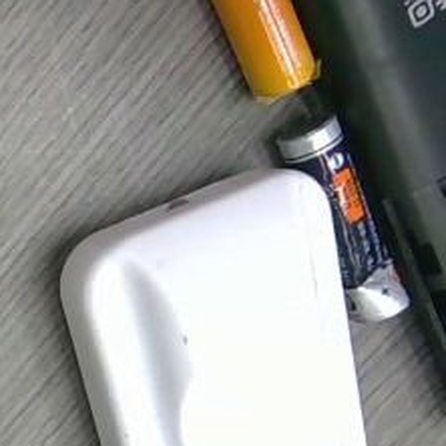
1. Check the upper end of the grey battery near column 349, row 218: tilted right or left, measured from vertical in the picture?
Left
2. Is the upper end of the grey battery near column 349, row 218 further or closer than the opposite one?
Closer
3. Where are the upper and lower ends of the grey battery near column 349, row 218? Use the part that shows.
column 309, row 119 and column 389, row 317
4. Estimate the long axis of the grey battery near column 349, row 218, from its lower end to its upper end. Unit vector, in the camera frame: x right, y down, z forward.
[-0.39, -0.83, -0.40]
